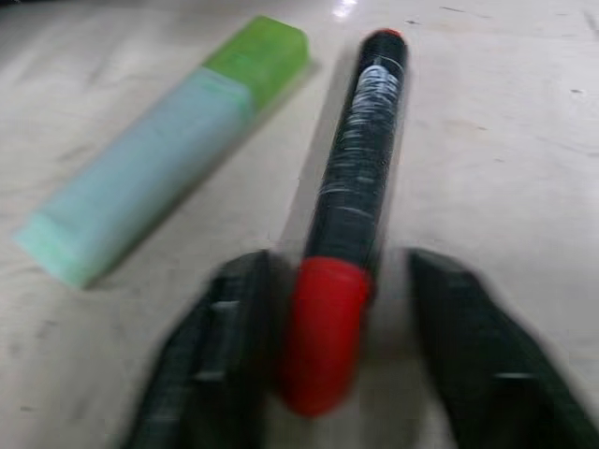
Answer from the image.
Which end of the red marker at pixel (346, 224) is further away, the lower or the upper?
The upper end
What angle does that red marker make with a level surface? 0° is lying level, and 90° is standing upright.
0 degrees
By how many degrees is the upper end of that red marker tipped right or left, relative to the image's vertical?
12 degrees right
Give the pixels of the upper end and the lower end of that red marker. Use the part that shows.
(386, 29) and (305, 415)
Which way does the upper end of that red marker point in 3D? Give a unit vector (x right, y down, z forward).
[0.24, -0.83, 0.51]
